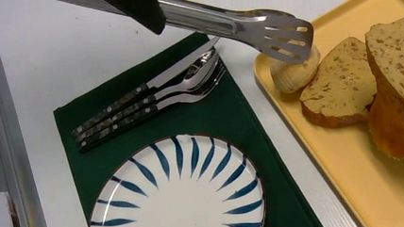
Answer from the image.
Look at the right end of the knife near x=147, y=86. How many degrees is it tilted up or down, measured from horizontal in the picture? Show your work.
Ends: right x=220, y=40; left x=72, y=134
Result: Up by 32 degrees.

